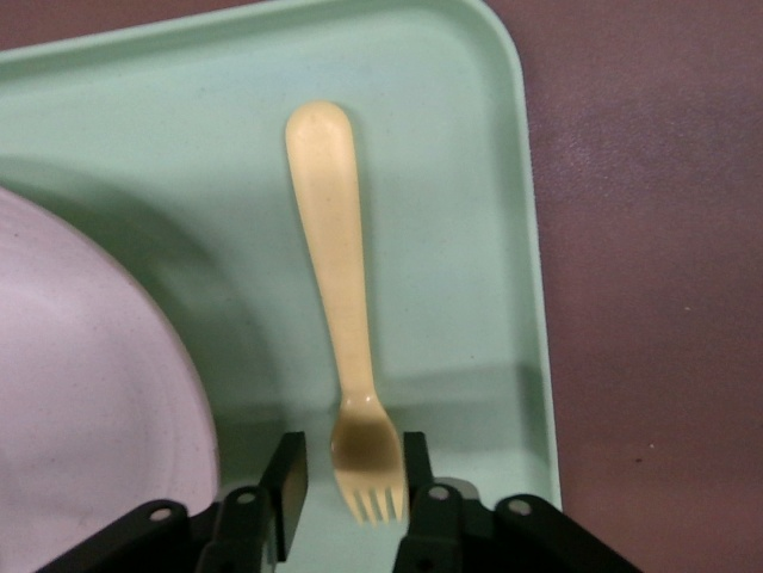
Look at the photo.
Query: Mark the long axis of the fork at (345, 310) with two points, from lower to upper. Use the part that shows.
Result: (376, 524) and (316, 101)
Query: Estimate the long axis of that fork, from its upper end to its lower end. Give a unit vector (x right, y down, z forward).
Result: x=0.12, y=0.96, z=0.24
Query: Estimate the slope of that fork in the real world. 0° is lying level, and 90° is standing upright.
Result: 3°
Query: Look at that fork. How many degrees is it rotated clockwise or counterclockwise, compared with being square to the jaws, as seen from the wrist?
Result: 6° CCW
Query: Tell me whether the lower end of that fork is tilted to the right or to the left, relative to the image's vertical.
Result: Right
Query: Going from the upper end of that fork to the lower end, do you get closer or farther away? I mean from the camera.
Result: Farther away
